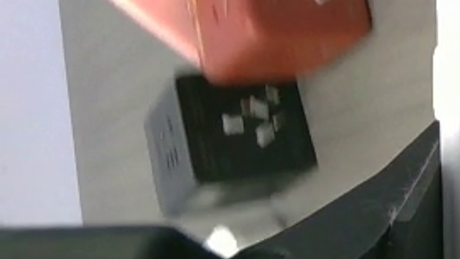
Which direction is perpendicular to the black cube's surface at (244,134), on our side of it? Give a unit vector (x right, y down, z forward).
x=0.26, y=-0.22, z=-0.94

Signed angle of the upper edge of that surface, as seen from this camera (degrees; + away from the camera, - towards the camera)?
13

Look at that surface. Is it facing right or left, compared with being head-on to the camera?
Right.

